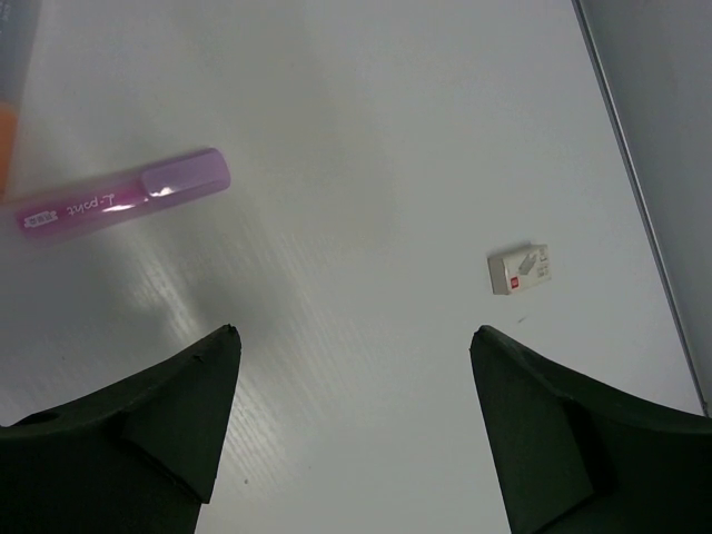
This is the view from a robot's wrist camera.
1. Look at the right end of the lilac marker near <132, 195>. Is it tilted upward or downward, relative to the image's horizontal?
Upward.
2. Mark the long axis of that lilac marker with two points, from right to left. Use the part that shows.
<227, 167> and <18, 227>
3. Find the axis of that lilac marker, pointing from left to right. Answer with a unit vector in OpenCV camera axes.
x=0.82, y=-0.37, z=0.43
